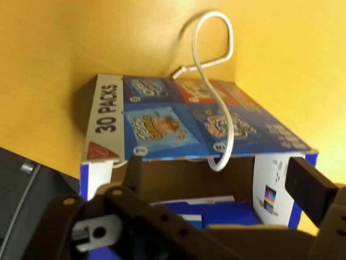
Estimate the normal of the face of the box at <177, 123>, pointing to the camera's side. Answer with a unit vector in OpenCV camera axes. x=0.08, y=-0.86, z=-0.51
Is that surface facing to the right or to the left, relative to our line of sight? right
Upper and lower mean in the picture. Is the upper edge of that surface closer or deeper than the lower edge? deeper
